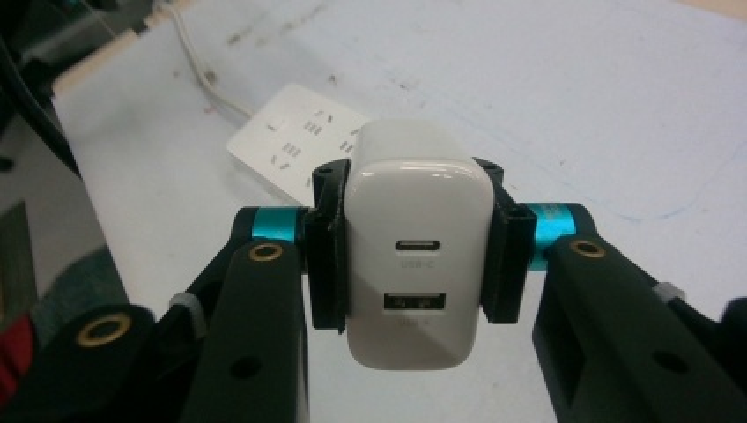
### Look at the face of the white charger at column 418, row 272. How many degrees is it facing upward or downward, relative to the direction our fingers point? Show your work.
Normal (right, down, forward): (-0.02, 0.35, -0.94)
Fingers: (-0.01, -0.31, 0.95)
Result: Down by 3°

